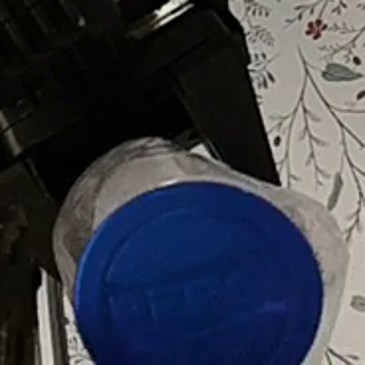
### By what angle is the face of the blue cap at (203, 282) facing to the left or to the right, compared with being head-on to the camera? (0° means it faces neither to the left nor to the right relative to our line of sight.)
3° left.

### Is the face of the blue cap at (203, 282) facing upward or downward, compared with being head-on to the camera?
Down.

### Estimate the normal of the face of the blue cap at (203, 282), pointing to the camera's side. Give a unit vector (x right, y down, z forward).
(-0.09, 0.10, -0.99)

